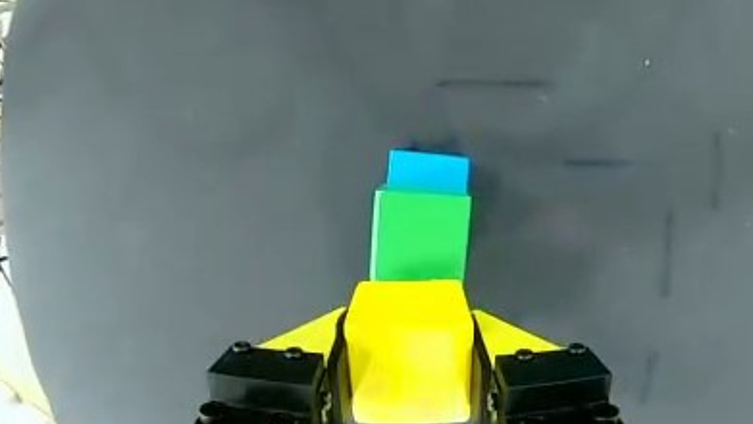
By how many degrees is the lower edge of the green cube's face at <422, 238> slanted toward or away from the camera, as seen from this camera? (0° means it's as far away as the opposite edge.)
13 degrees away from the camera
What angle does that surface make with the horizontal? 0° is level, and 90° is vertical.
1 degree
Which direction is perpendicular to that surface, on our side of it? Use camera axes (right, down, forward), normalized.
x=-0.14, y=0.16, z=-0.98
